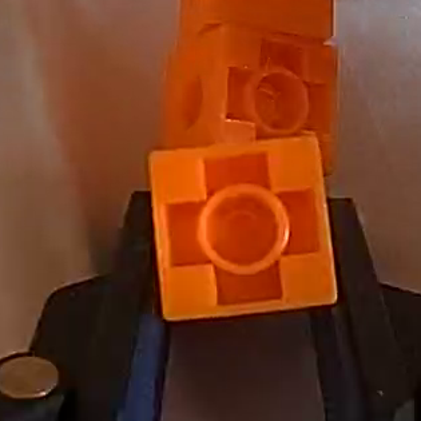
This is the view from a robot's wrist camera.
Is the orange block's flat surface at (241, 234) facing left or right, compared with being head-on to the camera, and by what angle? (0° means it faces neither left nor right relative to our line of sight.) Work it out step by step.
Normal (right, down, forward): (0.05, -0.15, -0.99)
Result: Right by 5°.
